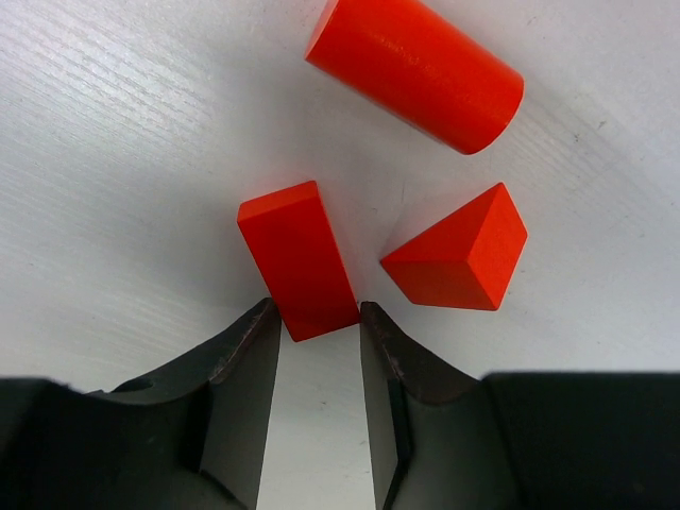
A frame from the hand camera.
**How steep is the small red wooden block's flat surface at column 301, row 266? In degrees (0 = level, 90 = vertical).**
2°.

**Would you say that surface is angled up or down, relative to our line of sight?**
Down.

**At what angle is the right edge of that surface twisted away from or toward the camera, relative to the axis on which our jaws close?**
Away from the camera by 5°.

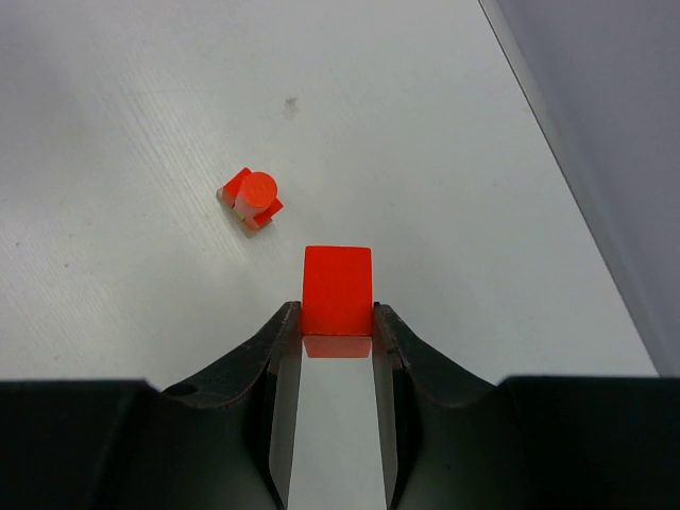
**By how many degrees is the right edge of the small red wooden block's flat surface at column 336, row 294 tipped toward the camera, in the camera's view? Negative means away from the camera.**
-4

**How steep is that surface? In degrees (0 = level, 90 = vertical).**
24°.

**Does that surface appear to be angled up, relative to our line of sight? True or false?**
True.

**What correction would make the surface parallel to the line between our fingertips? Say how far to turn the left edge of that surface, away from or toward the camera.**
Turn it away from the camera by 5°.

